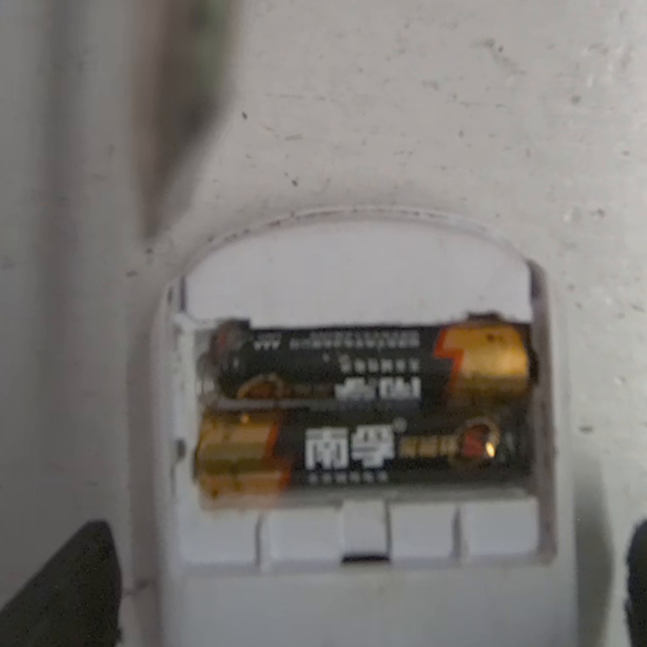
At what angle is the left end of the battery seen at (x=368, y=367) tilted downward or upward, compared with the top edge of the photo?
2 degrees down
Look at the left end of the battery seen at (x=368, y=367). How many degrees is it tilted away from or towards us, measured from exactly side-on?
0 degrees
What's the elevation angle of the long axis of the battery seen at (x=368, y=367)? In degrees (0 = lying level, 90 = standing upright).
0 degrees
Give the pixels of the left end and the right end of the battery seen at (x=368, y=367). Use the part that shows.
(x=203, y=372) and (x=535, y=361)
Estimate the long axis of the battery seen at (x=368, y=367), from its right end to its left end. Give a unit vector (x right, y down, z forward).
x=-1.00, y=0.03, z=0.07
